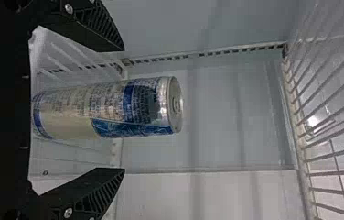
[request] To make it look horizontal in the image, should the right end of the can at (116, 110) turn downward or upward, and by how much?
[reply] turn it 5 degrees downward
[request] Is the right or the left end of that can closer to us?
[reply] the right end
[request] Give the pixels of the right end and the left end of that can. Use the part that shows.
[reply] (182, 104) and (31, 117)
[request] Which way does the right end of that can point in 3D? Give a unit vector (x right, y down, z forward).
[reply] x=0.97, y=-0.08, z=-0.24
